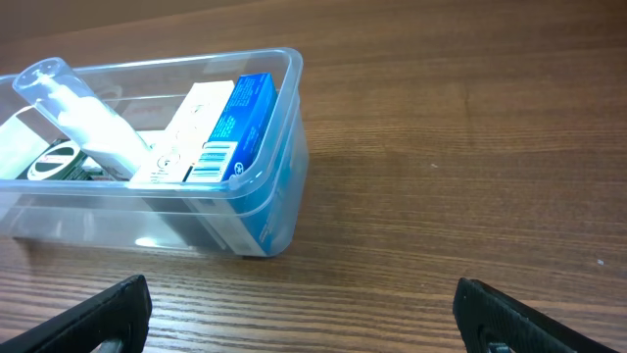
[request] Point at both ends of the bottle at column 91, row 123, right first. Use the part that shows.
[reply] column 139, row 171 and column 31, row 66
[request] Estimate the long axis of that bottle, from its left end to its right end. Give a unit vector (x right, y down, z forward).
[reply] [0.53, 0.72, 0.44]
